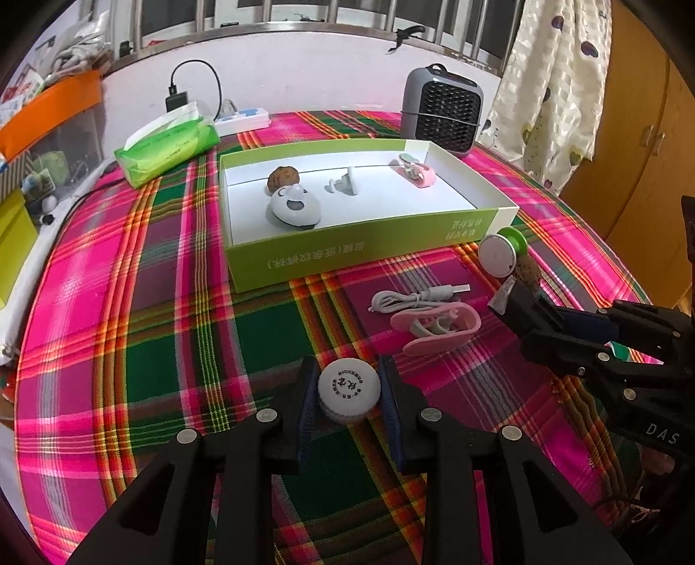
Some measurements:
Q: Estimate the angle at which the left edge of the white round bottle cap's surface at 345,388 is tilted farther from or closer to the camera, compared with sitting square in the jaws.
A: 6 degrees closer.
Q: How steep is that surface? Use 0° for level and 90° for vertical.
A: 5 degrees.
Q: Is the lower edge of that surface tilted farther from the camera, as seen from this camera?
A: No.
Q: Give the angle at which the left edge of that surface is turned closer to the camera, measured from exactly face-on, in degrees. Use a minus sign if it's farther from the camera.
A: 6
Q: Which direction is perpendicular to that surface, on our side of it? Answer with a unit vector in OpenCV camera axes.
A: (0.12, -0.59, -0.80)
